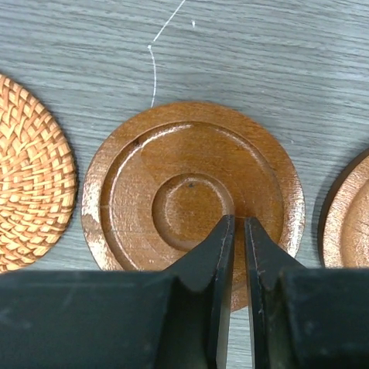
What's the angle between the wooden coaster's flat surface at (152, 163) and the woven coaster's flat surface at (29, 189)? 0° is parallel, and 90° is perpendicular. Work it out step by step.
Normal (right, down, forward): (-0.18, 0.16, -0.97)
Other normal: (-0.19, 0.15, -0.97)
Result: 0°.
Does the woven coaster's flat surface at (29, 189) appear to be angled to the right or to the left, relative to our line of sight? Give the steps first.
Normal (right, down, forward): (-0.19, 0.15, -0.97)
Result: Left.
